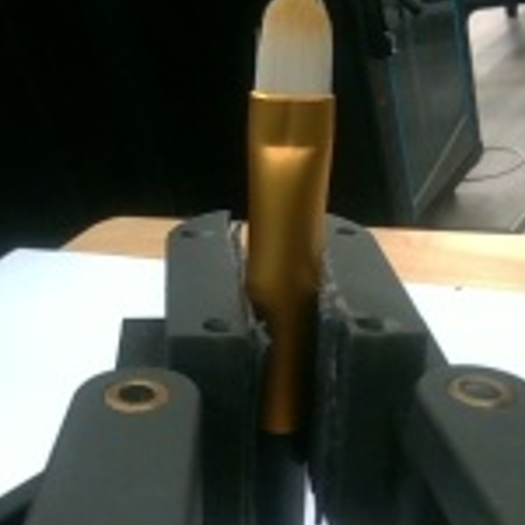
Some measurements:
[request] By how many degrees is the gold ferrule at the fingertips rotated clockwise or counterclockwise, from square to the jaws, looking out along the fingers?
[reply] 1° CCW.
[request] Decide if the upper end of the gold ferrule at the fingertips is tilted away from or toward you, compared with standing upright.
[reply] Away.
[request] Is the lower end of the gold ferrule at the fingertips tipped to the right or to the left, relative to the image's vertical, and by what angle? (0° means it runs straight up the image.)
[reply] 0°.
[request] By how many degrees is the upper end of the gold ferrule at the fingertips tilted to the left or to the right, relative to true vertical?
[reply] 16° right.
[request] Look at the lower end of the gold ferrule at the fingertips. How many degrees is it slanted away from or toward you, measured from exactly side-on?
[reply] 5° away.
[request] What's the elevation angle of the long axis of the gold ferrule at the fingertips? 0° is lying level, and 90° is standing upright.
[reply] 65°.
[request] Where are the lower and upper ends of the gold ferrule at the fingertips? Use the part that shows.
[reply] column 287, row 432 and column 290, row 92
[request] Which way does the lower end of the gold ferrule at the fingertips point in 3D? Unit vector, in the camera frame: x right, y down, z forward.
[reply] [0.00, 1.00, 0.08]
